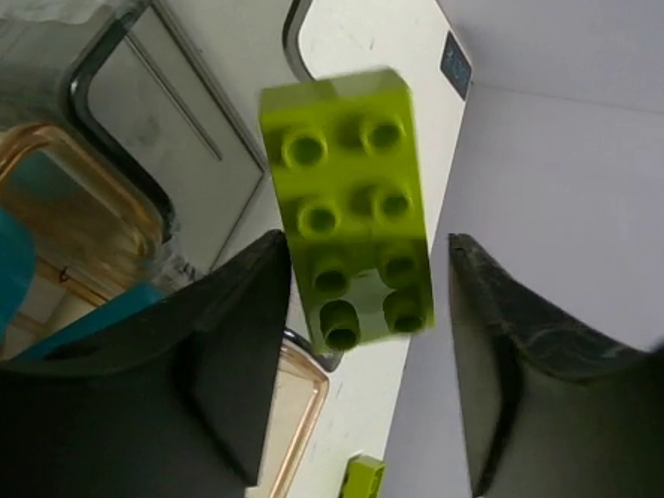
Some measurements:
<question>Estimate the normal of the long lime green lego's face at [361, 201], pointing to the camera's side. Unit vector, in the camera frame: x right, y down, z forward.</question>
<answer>(0.00, 0.52, -0.85)</answer>
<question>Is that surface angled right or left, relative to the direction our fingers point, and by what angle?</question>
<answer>right by 6°</answer>
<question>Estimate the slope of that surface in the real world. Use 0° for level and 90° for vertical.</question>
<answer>62°</answer>
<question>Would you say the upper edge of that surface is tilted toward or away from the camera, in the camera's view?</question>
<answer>toward</answer>
